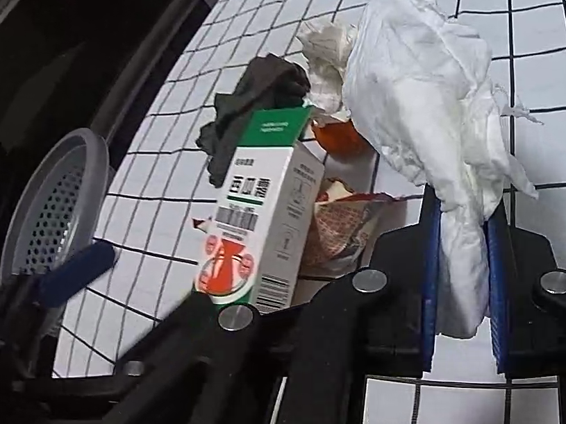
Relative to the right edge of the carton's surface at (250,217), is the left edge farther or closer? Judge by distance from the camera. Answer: Farther.
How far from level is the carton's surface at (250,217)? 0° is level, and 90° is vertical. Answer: 11 degrees.
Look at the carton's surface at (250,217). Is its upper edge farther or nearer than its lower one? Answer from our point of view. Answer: Farther.
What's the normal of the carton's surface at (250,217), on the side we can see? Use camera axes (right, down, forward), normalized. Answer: x=-0.72, y=-0.33, z=-0.61
